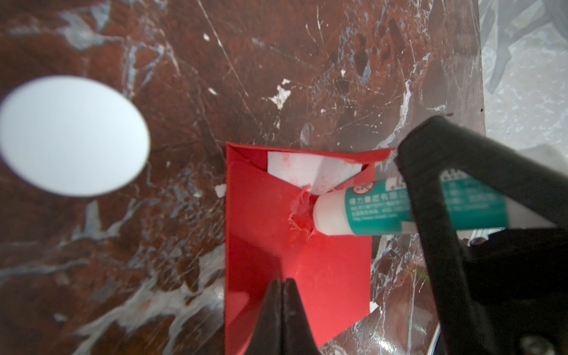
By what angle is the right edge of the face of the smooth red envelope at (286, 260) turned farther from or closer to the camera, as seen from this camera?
39° farther from the camera
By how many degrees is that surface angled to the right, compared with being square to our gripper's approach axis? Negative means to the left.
37
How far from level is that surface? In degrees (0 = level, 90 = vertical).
1°
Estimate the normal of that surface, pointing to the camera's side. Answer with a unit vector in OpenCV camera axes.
x=0.58, y=0.05, z=-0.81
